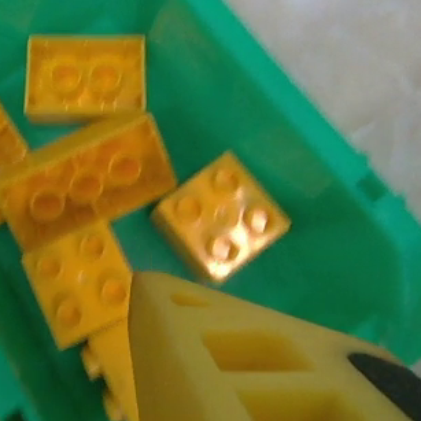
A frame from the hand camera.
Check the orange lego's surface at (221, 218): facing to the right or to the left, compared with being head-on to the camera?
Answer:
right
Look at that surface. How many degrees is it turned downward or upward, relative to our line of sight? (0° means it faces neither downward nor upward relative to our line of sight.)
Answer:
5 deg up
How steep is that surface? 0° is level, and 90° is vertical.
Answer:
2 deg
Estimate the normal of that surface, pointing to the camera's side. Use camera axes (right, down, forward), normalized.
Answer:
(0.22, -0.09, -0.97)
